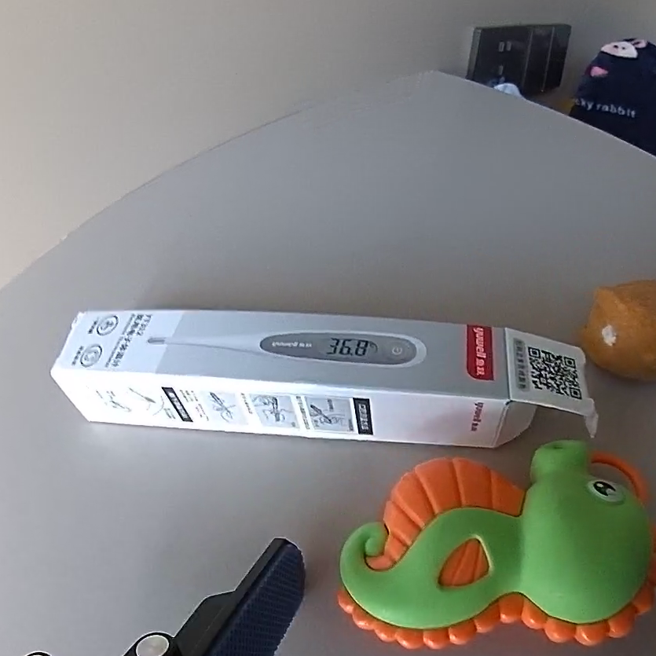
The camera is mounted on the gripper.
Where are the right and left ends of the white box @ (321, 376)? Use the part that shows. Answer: (598, 395) and (52, 367)
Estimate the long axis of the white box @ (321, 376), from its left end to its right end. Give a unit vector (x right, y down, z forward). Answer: (0.98, 0.05, -0.21)
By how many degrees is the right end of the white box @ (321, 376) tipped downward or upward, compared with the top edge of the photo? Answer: 3° down
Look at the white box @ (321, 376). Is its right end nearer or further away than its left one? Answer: Nearer
